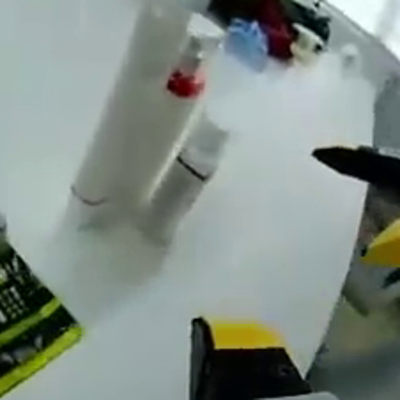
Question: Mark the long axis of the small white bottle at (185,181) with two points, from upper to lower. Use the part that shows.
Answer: (217,124) and (150,236)

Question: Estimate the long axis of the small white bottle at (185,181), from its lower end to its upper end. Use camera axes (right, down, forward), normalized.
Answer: x=0.47, y=-0.66, z=-0.59

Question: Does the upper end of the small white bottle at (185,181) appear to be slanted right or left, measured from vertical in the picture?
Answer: right

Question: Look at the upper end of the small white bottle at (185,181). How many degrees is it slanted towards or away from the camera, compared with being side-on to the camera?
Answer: towards the camera by 36 deg

